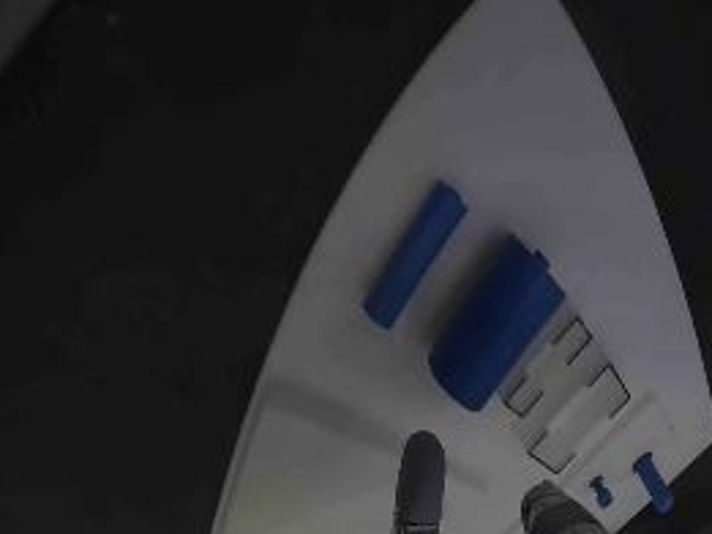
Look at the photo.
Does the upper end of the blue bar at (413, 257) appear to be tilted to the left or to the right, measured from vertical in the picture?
right
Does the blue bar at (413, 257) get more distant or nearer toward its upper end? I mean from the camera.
nearer
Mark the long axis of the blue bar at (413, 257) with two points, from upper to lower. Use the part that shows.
(454, 192) and (375, 322)
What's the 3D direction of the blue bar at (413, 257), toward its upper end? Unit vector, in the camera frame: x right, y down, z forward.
x=0.51, y=-0.82, z=-0.26
